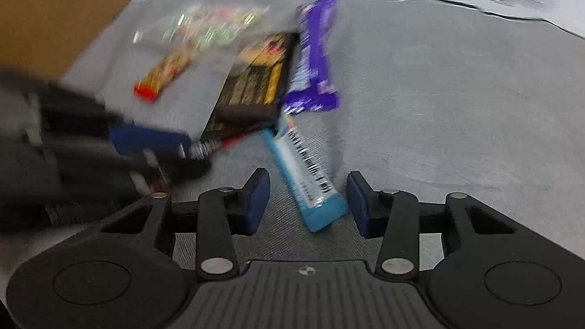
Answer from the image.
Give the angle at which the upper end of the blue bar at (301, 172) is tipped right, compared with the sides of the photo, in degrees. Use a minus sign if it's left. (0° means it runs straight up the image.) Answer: -30
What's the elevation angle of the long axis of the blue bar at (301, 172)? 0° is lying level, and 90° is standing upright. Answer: 3 degrees
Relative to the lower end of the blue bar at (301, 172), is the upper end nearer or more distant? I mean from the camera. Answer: more distant
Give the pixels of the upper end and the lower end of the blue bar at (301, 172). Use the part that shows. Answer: (271, 120) and (331, 224)
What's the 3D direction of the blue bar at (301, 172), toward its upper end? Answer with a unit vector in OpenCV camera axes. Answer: x=-0.42, y=-0.75, z=0.51
